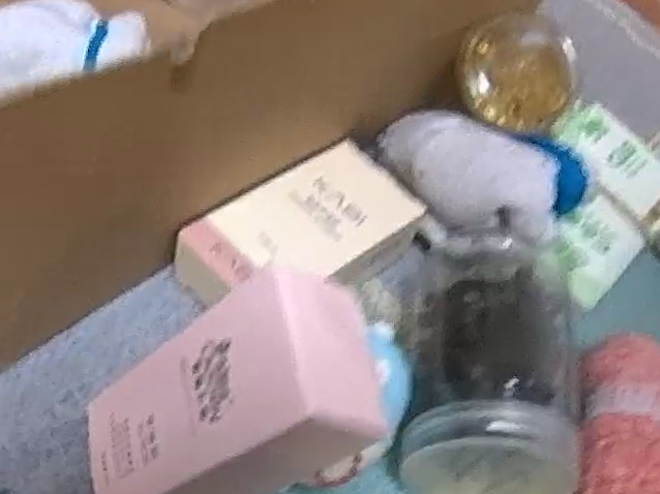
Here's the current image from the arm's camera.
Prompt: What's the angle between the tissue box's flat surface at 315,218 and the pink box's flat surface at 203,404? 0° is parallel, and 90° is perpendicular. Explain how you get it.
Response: Normal (right, down, forward): (0.25, -0.61, -0.75)
Other normal: (-0.64, -0.26, -0.72)
Result: 57°

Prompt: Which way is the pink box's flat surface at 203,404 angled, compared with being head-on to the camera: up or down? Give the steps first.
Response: Normal (right, down, forward): (-0.64, -0.26, -0.72)
Result: up

